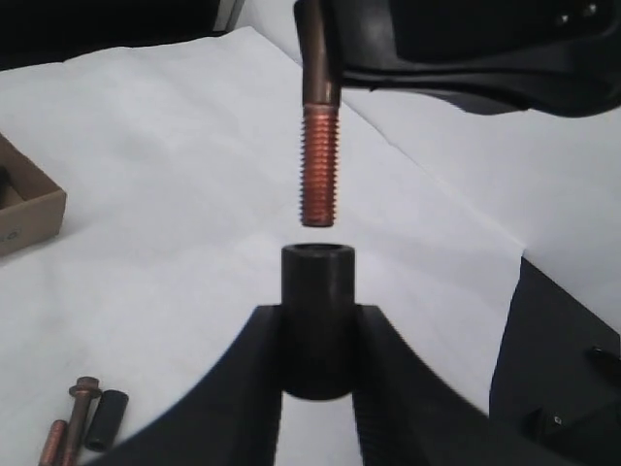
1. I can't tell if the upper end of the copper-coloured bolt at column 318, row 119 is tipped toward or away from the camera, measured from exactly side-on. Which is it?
Away from the camera
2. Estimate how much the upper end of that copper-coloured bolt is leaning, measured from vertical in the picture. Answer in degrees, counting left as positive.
1
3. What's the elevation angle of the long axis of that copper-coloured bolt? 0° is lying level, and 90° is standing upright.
32 degrees
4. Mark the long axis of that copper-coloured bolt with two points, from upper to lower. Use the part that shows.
column 315, row 0 and column 320, row 226
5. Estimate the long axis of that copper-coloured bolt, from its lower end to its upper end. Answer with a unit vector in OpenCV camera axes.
(-0.02, -0.99, 0.12)
